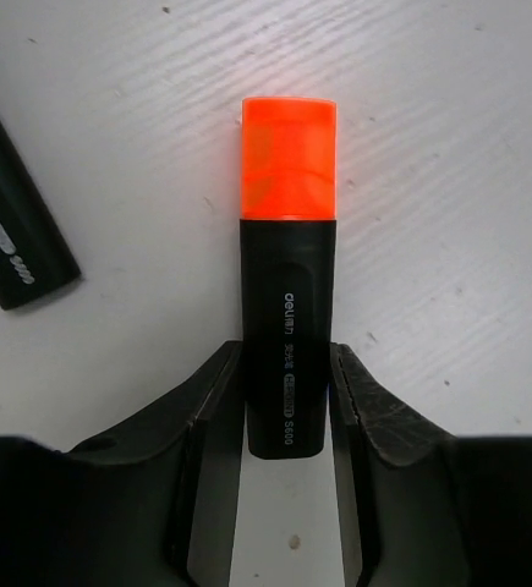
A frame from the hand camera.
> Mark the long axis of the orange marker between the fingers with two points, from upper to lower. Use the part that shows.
[285, 98] and [289, 458]
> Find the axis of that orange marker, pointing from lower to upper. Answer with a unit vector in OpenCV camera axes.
[-0.02, -0.99, -0.17]
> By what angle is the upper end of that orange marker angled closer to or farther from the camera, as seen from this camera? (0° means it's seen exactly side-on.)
Closer to the camera by 9°.
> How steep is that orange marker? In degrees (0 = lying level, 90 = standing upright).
1°.
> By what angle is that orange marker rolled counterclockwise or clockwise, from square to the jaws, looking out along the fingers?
0°.
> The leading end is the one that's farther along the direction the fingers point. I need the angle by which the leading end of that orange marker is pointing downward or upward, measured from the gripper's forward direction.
Upward by 50°.
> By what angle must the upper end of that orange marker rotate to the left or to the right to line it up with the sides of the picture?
Turn it to the right by 1°.
